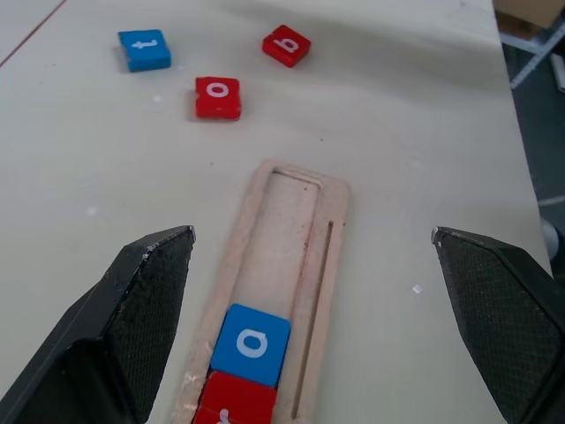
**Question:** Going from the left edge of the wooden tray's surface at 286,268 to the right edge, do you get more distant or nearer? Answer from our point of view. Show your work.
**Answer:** Normal (right, down, forward): [0.16, -0.50, -0.85]
Result: More distant

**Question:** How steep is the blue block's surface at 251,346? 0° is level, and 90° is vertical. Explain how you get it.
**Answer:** Normal (right, down, forward): [0.16, -0.49, -0.86]
Up: [0.19, -0.49, -0.85]
Result: 1°

